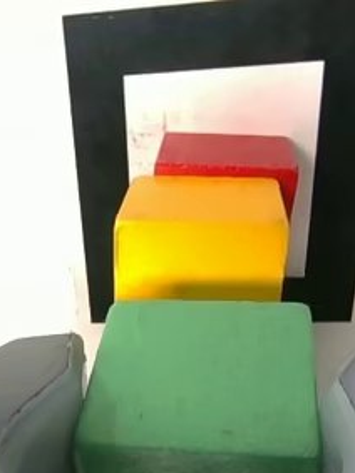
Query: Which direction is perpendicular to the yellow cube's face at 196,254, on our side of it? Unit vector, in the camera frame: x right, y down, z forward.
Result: x=-0.09, y=0.27, z=-0.96
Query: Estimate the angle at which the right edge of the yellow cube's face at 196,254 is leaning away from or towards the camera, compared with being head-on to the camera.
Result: towards the camera by 4 degrees
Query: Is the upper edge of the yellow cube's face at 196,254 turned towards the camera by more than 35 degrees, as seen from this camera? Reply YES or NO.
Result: NO
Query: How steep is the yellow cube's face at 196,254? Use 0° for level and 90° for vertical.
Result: 4 degrees
